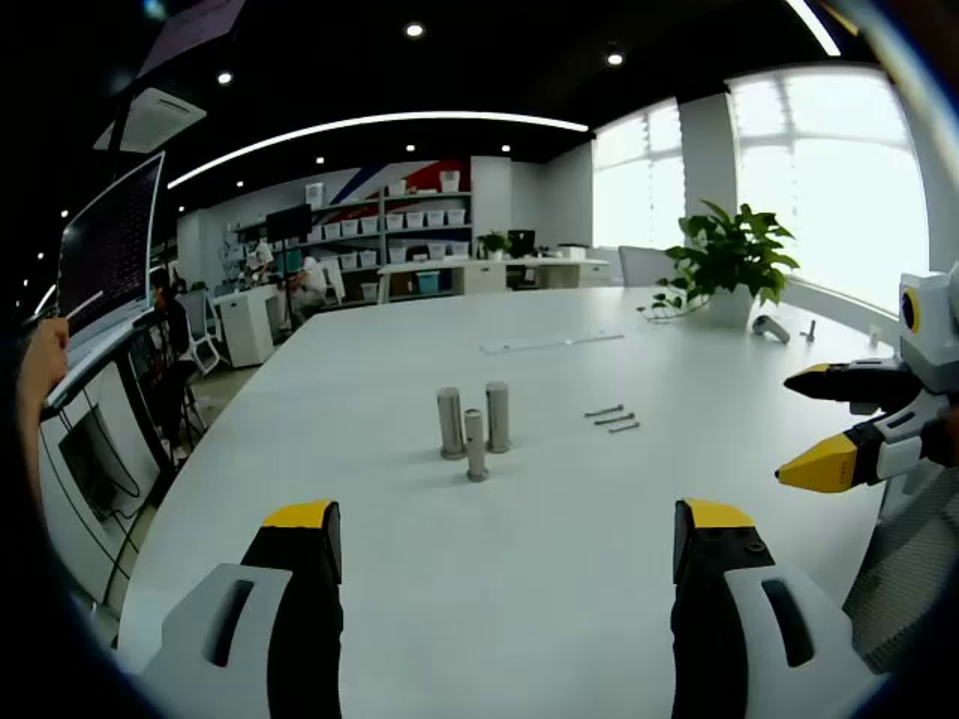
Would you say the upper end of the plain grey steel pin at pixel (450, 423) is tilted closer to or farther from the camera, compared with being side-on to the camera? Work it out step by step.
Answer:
Ends: upper (447, 387); lower (454, 459)
Axis, lower to upper (right, down, forward): [-0.03, -0.93, -0.37]
Result: Closer
